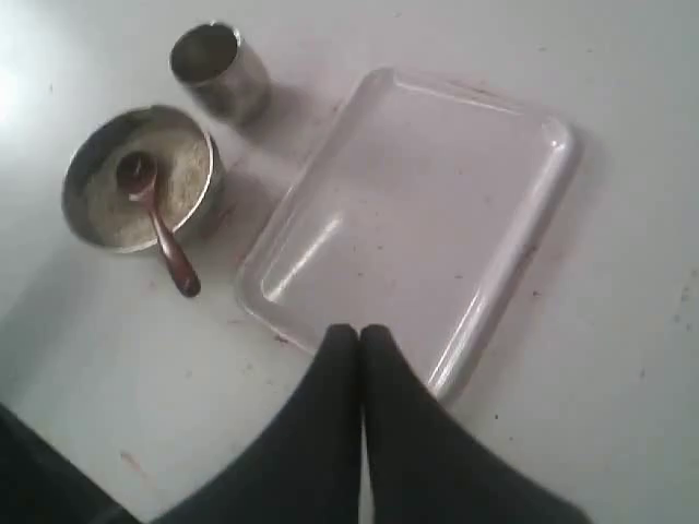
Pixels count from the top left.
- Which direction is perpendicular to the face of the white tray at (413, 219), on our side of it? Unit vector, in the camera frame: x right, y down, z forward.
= x=-0.20, y=-0.38, z=-0.90
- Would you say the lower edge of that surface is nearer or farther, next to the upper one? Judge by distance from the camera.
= nearer
